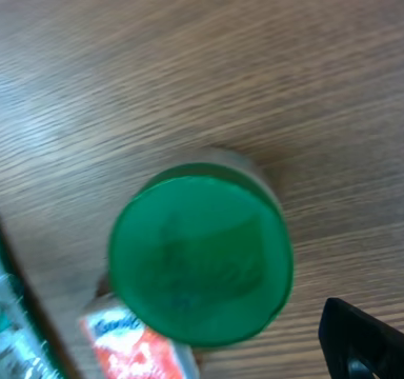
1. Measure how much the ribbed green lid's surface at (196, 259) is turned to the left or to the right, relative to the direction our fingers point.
left by 13°
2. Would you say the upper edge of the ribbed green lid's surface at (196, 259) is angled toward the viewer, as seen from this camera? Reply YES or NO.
YES
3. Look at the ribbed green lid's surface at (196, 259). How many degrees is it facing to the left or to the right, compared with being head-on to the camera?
left by 7°
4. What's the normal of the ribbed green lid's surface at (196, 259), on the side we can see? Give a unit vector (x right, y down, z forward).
x=-0.10, y=0.23, z=-0.97
